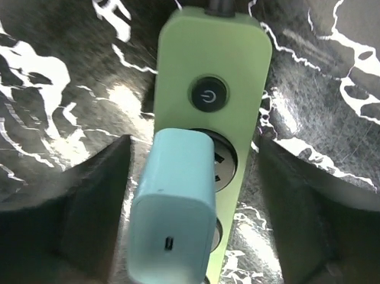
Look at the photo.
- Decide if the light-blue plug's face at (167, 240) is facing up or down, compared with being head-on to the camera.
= Down.
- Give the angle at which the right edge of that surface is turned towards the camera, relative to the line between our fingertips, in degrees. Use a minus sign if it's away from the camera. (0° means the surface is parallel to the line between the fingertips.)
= 1
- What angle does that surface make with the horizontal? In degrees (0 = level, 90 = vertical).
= 3°.
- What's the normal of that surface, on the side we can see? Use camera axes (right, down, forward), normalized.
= x=-0.04, y=0.48, z=-0.88
